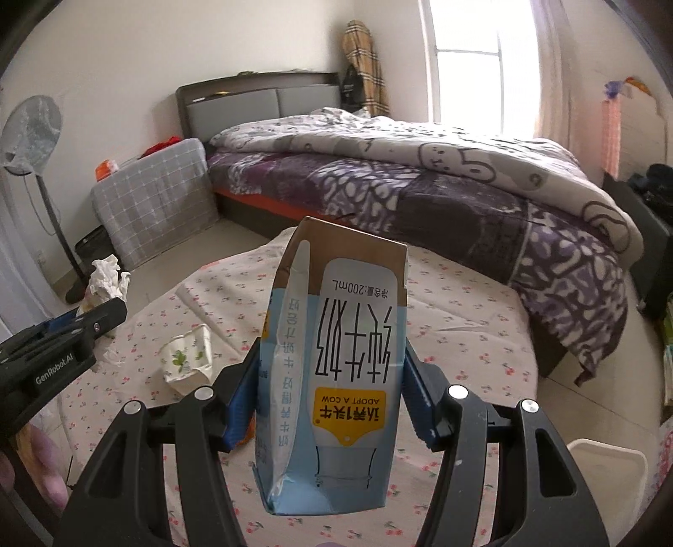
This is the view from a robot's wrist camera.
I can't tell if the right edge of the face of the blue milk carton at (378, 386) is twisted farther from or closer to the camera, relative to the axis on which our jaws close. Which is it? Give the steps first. Normal (right, down, forward): (0.21, -0.32, -0.92)
Line between the fingertips: (1.00, 0.00, 0.02)
Result: Farther from the camera
